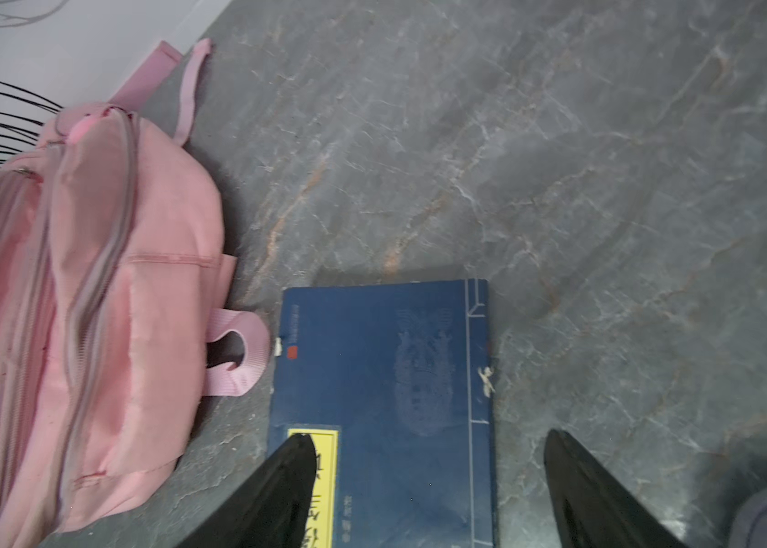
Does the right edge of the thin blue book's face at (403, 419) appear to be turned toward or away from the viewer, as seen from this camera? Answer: Toward the viewer.
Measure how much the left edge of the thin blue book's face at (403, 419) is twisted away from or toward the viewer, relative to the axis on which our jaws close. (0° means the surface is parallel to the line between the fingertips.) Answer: Away from the viewer by 17 degrees.
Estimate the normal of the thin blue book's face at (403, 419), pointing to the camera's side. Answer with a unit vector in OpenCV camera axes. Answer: x=-0.43, y=-0.19, z=-0.88
